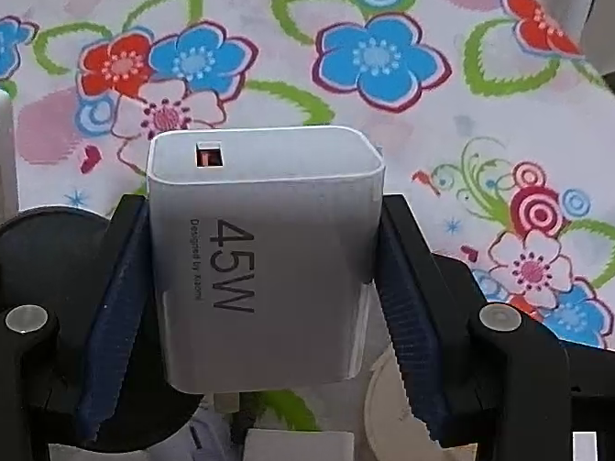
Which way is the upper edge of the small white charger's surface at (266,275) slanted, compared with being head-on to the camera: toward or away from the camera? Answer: toward the camera
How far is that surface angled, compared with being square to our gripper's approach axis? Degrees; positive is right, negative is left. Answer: 5
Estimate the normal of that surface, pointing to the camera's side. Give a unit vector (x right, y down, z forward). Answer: x=0.17, y=0.47, z=-0.87
